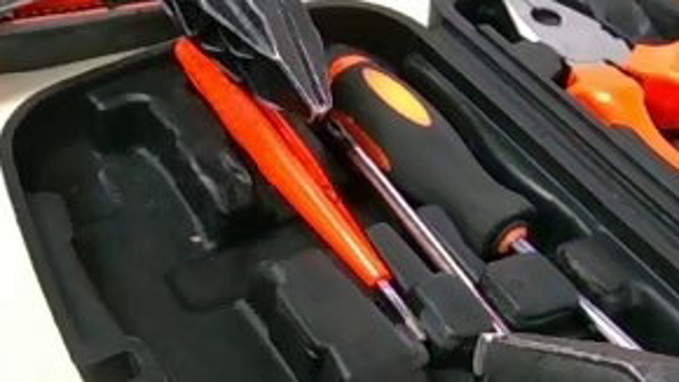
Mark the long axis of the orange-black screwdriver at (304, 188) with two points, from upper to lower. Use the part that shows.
(179, 40) and (428, 336)

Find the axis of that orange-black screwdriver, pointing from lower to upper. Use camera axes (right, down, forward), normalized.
(-0.58, -0.67, 0.46)

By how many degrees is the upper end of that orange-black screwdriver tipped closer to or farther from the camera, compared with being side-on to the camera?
30° farther

